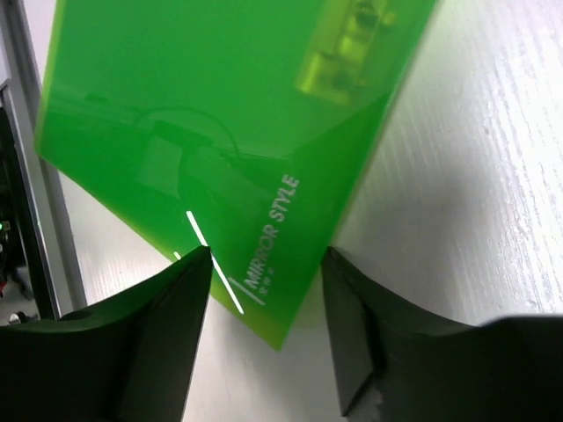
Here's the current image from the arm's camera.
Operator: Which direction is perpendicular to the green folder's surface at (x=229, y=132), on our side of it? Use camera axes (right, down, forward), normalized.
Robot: (-0.49, 0.08, -0.87)
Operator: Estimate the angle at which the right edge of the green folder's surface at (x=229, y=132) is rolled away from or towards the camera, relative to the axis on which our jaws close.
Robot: 29 degrees towards the camera
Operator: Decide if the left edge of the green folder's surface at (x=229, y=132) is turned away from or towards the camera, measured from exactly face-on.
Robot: away from the camera
